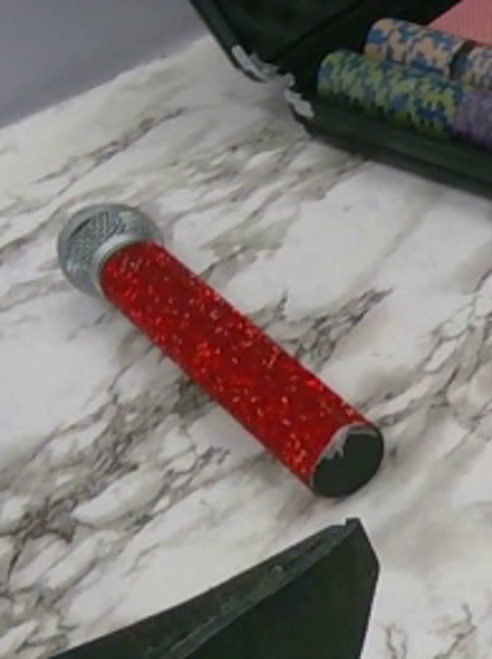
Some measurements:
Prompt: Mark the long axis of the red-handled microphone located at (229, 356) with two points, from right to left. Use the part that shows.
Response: (368, 480) and (72, 216)

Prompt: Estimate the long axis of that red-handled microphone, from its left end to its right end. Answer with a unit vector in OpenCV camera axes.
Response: [0.50, 0.46, -0.73]

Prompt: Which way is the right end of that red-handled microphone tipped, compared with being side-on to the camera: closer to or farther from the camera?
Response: closer

